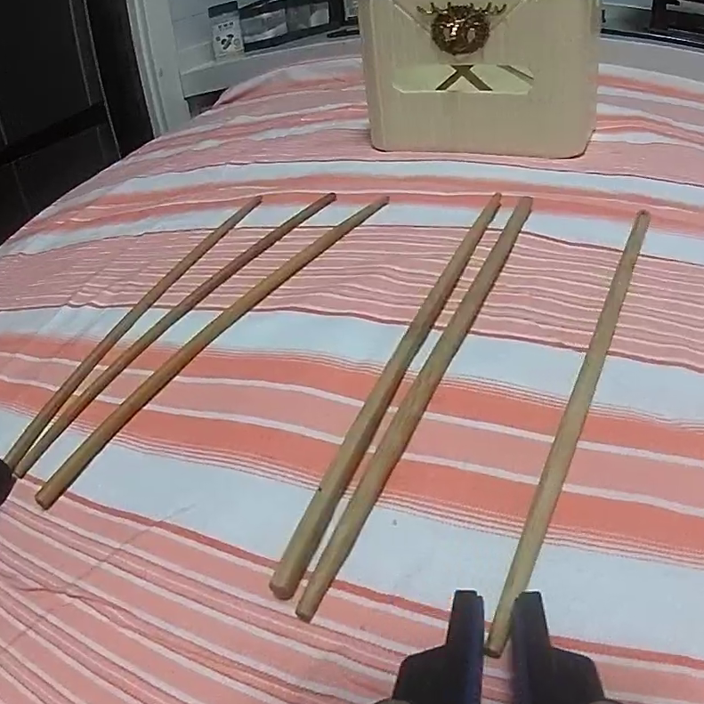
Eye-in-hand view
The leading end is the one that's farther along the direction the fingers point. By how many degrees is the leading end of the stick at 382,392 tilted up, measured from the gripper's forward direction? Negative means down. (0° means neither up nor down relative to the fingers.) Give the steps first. Ends: upper 500,195; lower 278,597
Axis, lower to upper (right, down, forward): [0.41, -0.61, 0.68]
Fingers: [0.25, -0.06, 0.97]
Result: 35
